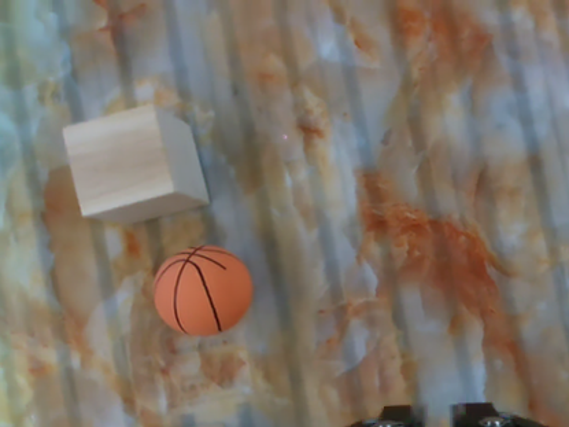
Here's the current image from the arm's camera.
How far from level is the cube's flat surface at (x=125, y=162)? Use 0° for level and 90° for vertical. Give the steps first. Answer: Normal (right, down, forward): (-0.29, -0.10, -0.95)
Up: (-0.25, -0.11, -0.96)
Result: 3°
